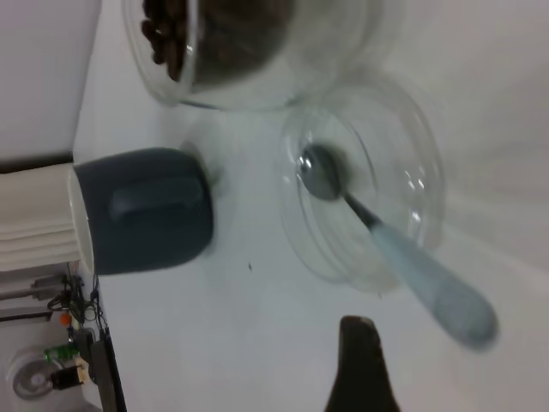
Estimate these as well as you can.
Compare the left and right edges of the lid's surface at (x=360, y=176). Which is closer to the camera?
right

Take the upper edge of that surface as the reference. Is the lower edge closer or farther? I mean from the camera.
farther

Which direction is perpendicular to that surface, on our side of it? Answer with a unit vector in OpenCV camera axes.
x=-0.87, y=0.17, z=-0.46

